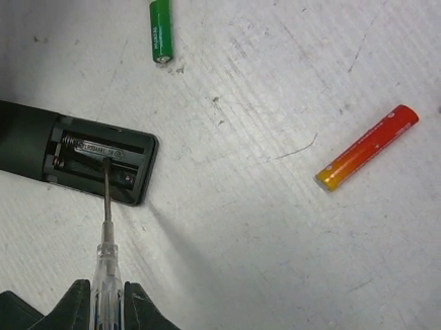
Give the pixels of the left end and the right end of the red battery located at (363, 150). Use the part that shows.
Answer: (322, 186) and (411, 110)
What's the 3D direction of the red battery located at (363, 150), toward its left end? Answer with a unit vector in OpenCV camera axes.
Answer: (-0.72, 0.69, 0.00)
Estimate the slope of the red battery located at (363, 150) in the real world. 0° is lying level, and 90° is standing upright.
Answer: 0 deg
